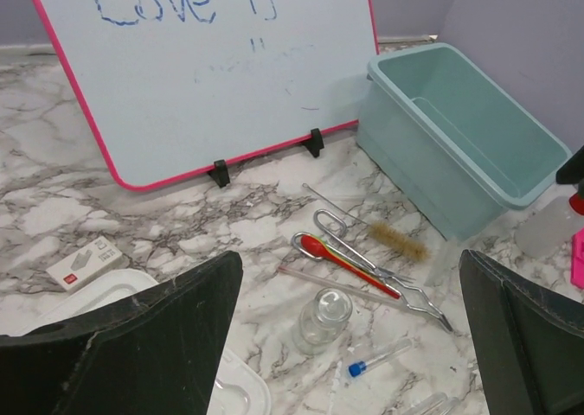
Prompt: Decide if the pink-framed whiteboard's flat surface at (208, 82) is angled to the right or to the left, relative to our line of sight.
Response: Right.

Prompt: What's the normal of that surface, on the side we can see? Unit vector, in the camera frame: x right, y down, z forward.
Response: [0.50, 0.16, -0.85]

